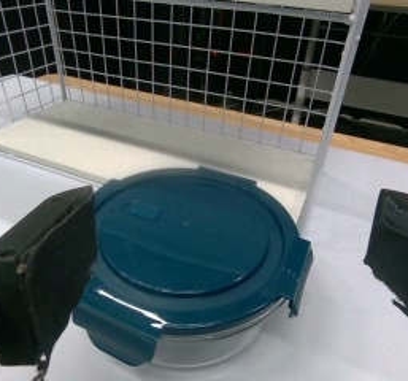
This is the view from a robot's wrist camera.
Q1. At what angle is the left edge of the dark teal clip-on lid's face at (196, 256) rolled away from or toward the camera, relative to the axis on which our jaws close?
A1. Toward the camera by 3 deg.

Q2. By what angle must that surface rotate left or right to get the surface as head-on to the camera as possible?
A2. Turn it left by 4 deg.

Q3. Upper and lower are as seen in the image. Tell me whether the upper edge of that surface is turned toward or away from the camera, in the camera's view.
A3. Away from the camera.

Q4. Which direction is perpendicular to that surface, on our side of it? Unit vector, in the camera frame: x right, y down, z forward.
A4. x=0.06, y=-0.80, z=-0.59

